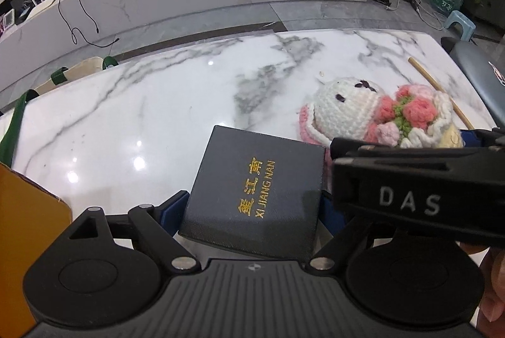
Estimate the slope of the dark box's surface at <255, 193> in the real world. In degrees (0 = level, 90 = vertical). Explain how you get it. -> Normal (right, down, forward): (-0.03, -0.48, -0.88)
Up: (0.00, -0.39, -0.92)
Result: 6°
